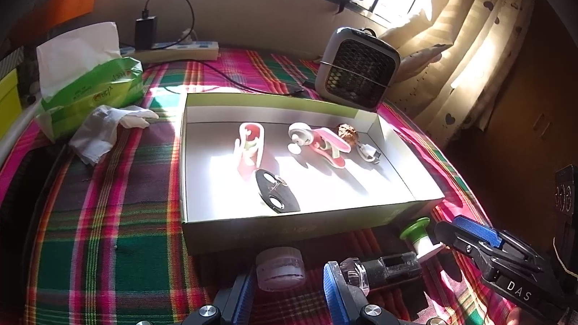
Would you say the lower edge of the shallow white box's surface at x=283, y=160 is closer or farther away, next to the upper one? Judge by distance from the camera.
Closer.
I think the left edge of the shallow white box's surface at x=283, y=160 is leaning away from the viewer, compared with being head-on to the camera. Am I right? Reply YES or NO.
NO
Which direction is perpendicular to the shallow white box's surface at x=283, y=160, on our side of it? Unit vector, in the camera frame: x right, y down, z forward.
[0.29, -0.72, -0.63]
